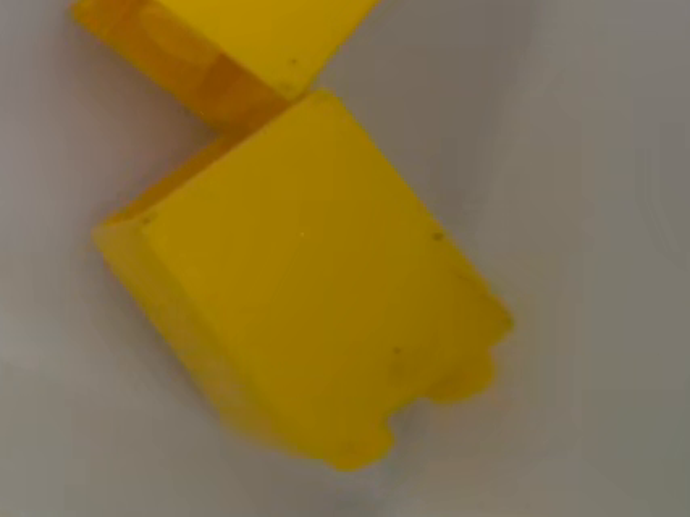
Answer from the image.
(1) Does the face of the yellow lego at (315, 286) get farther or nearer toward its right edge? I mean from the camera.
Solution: farther
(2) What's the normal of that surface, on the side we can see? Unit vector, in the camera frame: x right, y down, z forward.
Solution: x=0.37, y=-0.02, z=-0.93
